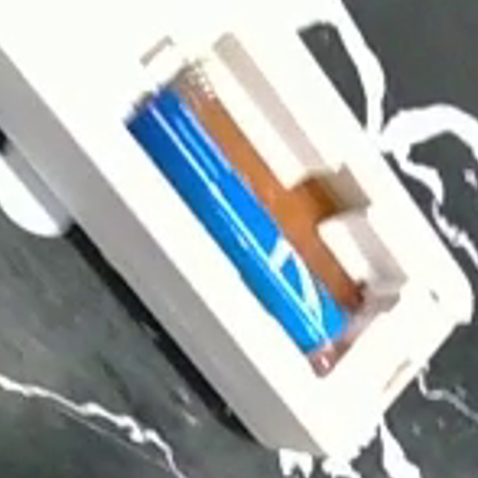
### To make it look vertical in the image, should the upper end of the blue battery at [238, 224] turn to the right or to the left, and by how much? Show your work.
Ends: upper [144, 101]; lower [330, 344]
Result: turn it 38 degrees right

